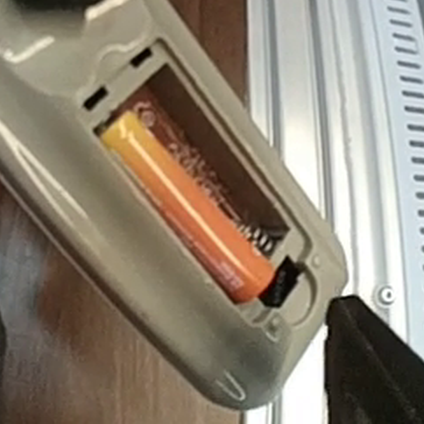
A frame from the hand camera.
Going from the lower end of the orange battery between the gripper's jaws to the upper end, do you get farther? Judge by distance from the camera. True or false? False
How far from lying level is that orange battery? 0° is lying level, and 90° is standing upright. 21 degrees
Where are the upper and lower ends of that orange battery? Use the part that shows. (113,122) and (261,293)
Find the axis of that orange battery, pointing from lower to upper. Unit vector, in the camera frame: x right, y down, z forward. x=-0.61, y=-0.72, z=-0.32
